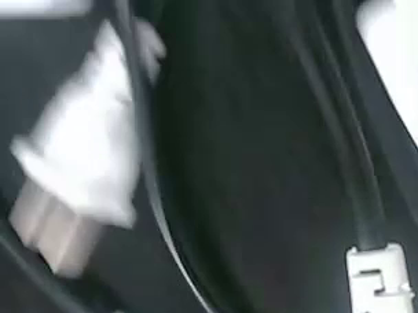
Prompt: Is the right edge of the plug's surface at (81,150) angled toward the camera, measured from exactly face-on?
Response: yep

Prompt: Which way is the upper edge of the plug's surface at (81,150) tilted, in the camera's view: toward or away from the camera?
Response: toward

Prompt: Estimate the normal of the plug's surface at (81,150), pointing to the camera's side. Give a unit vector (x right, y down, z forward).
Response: (-0.24, 0.25, -0.94)

